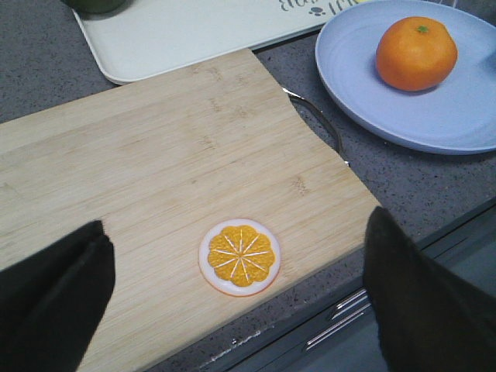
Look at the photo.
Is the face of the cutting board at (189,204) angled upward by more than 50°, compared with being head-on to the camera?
No
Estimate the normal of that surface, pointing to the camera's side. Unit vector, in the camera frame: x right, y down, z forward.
[0.04, -0.55, -0.84]
